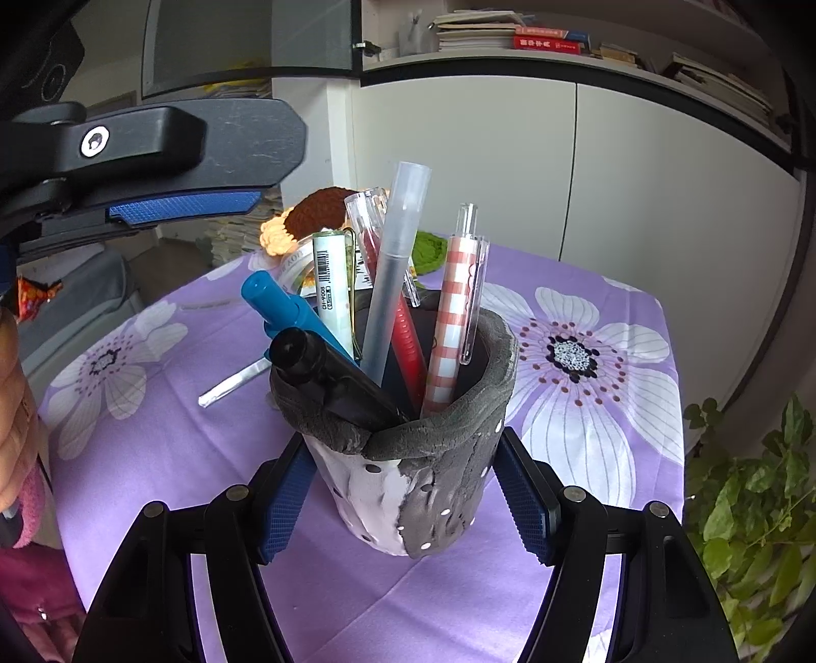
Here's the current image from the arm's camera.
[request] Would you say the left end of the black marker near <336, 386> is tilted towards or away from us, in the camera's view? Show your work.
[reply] Ends: left <273, 339>; right <400, 430>
Axis, right to left (right, down, forward): (-0.50, -0.57, -0.66)
Result: towards
